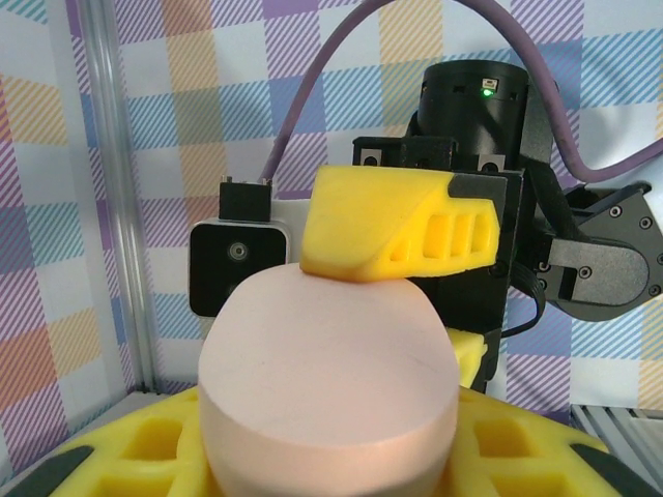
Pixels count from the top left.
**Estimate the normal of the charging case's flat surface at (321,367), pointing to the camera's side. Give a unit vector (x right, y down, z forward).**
x=0.07, y=-0.90, z=-0.43

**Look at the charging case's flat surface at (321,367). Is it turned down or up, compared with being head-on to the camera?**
up

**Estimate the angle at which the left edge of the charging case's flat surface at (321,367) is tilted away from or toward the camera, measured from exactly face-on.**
toward by 5 degrees

